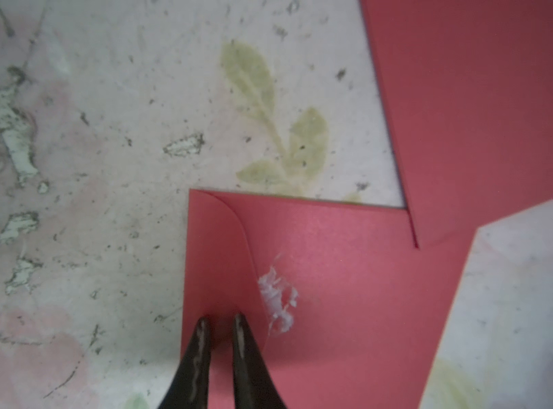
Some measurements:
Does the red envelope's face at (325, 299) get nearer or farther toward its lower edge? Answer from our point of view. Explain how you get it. Normal (right, down, forward): [0.22, 0.25, -0.94]
Result: Farther.
